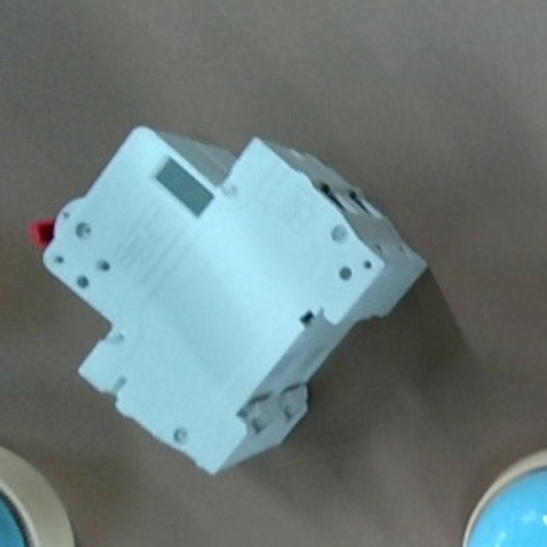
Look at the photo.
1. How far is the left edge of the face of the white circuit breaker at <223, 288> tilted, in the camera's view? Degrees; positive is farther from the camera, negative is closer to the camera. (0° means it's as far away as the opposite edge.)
31
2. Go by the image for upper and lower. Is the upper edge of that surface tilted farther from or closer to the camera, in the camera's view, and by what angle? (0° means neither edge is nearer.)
2 deg closer
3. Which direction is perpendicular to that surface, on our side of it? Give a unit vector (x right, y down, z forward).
x=-0.46, y=0.02, z=-0.89
